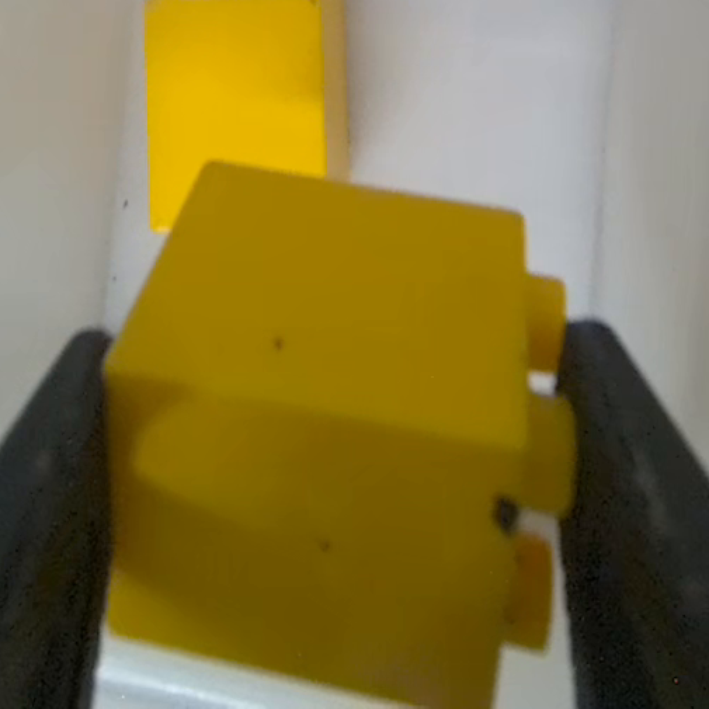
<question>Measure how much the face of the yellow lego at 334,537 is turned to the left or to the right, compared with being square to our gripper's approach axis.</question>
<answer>10 degrees left.</answer>
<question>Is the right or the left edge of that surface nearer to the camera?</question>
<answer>Right.</answer>
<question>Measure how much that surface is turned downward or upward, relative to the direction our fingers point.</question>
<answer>19 degrees up.</answer>
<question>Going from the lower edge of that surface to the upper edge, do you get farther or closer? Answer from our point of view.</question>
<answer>Closer.</answer>
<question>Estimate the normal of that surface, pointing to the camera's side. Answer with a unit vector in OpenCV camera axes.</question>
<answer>[-0.14, 0.55, -0.82]</answer>
